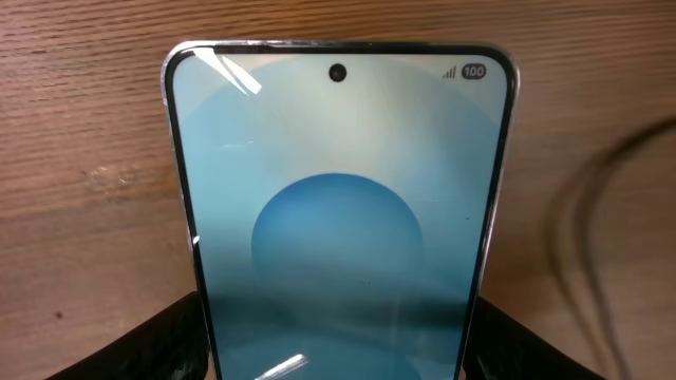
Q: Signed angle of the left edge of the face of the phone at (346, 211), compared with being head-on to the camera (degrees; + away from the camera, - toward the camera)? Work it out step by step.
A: Normal (right, down, forward): [0.00, 0.35, -0.94]
Result: -2
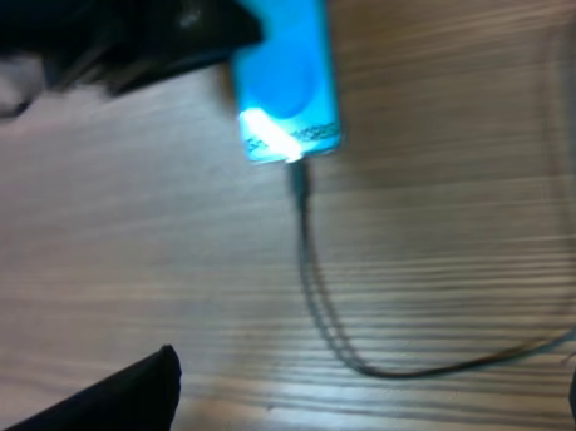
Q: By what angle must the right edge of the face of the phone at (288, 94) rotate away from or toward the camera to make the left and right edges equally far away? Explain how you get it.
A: Normal (right, down, forward): [-0.48, 0.15, -0.86]
Result: Turn it 29° away from the camera
